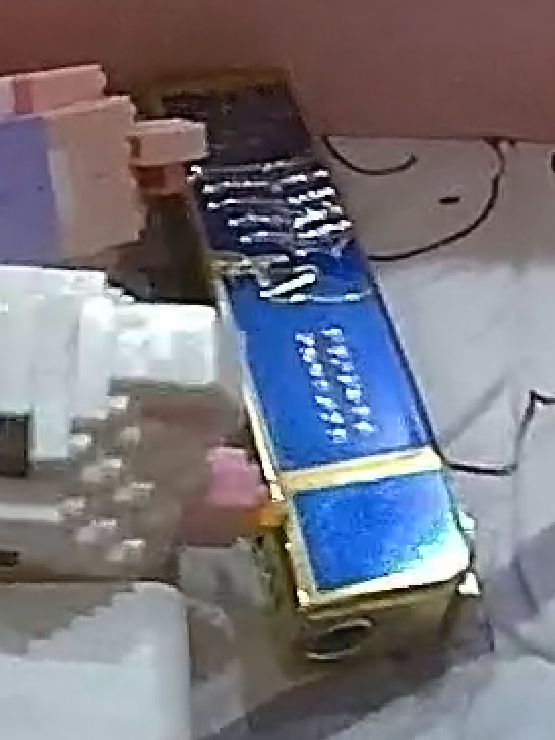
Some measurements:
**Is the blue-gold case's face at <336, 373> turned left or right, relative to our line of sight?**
right

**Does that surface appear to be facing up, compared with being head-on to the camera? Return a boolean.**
true

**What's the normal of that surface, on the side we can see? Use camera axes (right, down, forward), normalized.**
(0.08, -0.60, -0.79)

